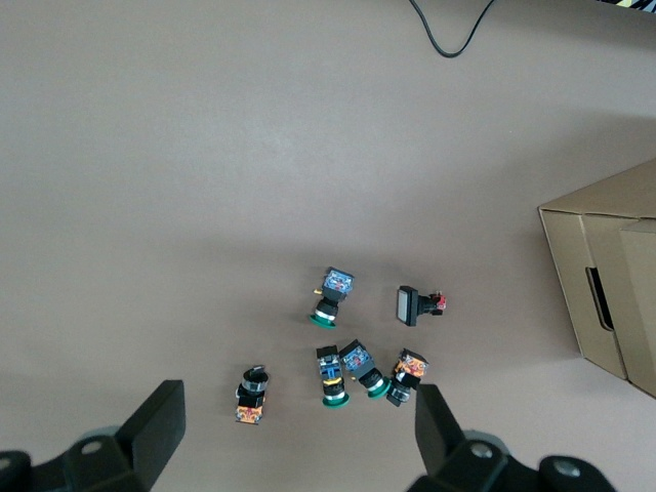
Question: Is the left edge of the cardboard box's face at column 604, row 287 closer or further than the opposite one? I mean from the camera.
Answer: Further

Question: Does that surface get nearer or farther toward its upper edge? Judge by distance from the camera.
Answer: Nearer

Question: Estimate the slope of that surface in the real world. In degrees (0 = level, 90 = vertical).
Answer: 86 degrees

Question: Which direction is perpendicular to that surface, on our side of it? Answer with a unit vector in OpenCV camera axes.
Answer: x=-0.93, y=0.36, z=0.05

